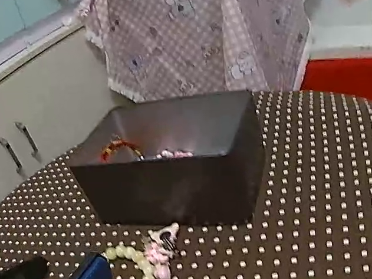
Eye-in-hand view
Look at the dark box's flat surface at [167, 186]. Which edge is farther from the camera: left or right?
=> The left edge.
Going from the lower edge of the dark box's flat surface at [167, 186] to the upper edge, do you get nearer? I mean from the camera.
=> Yes.
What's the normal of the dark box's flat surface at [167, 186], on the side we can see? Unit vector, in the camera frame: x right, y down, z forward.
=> [-0.28, 0.57, -0.77]
